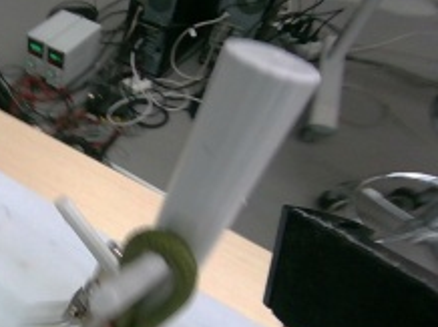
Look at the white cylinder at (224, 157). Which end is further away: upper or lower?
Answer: the lower end
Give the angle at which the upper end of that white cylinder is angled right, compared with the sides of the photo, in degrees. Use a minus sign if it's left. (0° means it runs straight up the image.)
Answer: 26
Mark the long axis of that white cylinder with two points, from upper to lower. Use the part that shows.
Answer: (277, 47) and (177, 253)
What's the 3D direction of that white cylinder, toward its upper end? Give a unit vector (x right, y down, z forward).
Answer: (0.30, -0.72, -0.62)
